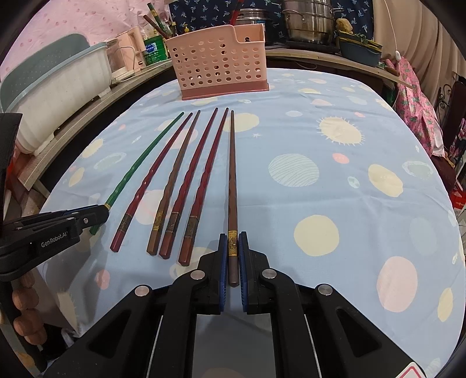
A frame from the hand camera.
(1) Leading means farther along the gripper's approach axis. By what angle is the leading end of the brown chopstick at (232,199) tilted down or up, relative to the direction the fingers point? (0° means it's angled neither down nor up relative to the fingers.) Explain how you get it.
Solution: Ends: upper (232,110); lower (233,287)
Axis, lower to upper (right, down, forward): x=0.00, y=-0.74, z=0.67
Fingers: x=0.00, y=-0.22, z=0.98
Result: 35 degrees up
